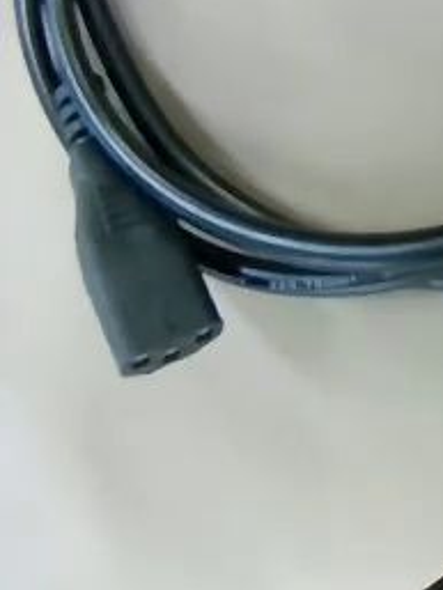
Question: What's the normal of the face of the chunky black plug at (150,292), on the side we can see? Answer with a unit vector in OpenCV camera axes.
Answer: x=-0.28, y=-0.11, z=-0.95

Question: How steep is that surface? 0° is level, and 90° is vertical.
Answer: 37 degrees

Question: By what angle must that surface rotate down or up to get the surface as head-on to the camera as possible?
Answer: Turn it 7 degrees down

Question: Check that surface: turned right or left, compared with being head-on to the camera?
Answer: Left

